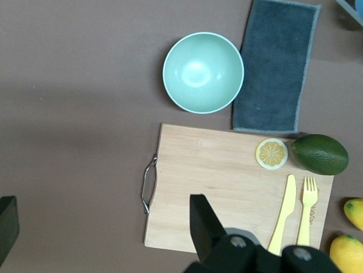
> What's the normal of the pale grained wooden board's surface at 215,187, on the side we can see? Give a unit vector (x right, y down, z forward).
[0.19, 0.22, -0.96]
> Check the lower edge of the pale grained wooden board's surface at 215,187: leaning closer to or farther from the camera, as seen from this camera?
farther
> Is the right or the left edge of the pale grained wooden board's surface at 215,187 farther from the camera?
right
